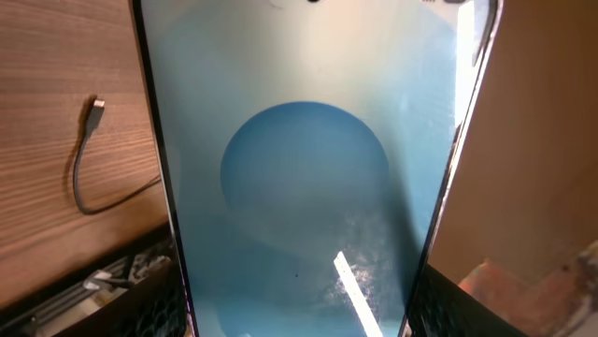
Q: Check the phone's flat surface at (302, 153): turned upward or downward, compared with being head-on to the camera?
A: down
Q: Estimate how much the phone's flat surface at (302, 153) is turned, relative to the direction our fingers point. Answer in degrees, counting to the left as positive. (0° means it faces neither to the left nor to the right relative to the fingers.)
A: 2
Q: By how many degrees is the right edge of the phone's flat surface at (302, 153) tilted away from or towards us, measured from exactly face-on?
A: 2° towards
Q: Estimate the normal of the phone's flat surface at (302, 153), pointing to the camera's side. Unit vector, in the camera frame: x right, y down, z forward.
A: (-0.04, 0.43, -0.90)
